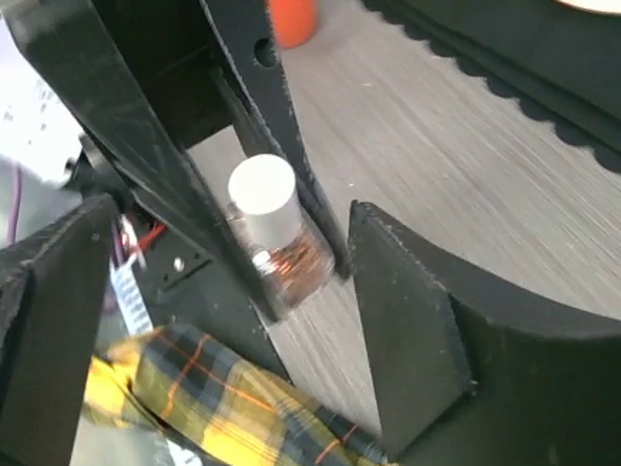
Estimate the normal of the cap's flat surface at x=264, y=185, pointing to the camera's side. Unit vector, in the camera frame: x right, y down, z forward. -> x=0.03, y=-0.41, z=-0.91
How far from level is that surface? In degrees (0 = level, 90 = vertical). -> 21°
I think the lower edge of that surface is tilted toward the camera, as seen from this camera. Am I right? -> Yes
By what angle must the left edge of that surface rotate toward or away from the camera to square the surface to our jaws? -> Turn it 5° toward the camera
